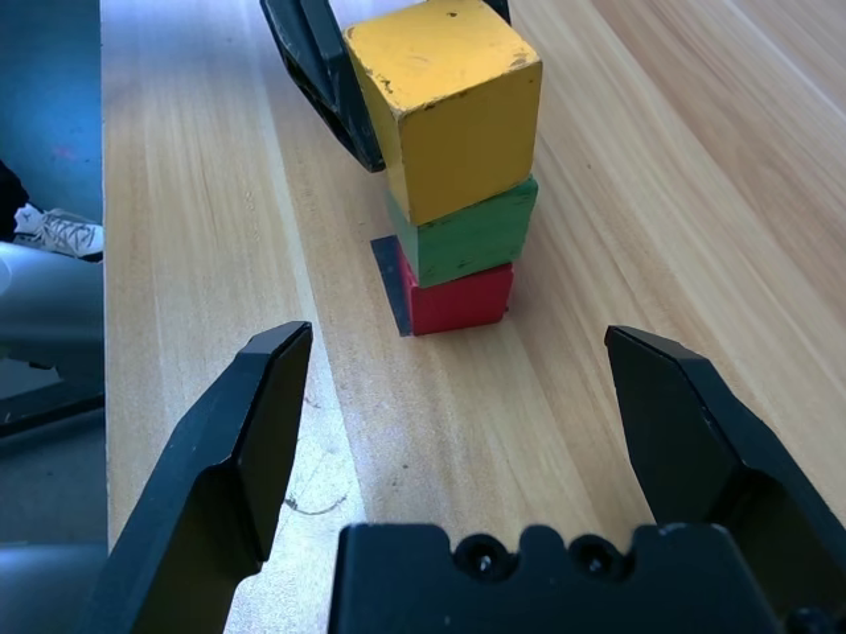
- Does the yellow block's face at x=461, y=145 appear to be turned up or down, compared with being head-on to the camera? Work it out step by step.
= Normal (right, down, forward): x=0.40, y=0.77, z=-0.50
Result: down
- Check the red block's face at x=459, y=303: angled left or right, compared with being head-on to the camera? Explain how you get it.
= Normal (right, down, forward): x=0.19, y=0.85, z=-0.49
Result: right
